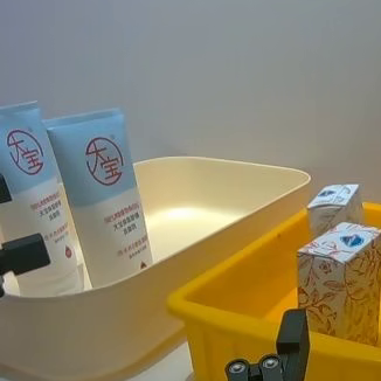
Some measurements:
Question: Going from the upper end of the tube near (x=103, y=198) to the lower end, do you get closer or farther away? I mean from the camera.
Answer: Farther away

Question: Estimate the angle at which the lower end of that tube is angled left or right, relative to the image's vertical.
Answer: Right by 13°

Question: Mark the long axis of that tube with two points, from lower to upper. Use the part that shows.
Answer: (x=123, y=280) and (x=83, y=111)

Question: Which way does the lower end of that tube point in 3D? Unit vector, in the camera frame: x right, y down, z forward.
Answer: [0.12, 0.94, 0.32]

